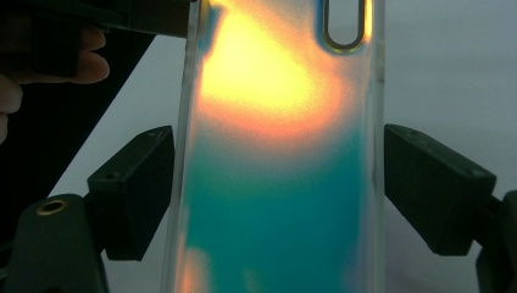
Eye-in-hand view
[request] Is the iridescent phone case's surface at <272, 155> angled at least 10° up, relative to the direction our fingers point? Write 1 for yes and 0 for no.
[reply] 1
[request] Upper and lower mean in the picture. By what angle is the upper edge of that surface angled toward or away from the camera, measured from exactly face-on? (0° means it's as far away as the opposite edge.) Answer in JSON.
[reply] {"direction": "away", "degrees": 4}
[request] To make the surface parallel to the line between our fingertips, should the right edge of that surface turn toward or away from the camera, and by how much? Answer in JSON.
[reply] {"turn": "away", "degrees": 2}
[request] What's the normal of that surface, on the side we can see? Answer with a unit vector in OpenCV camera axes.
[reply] [-0.03, -0.11, -0.99]
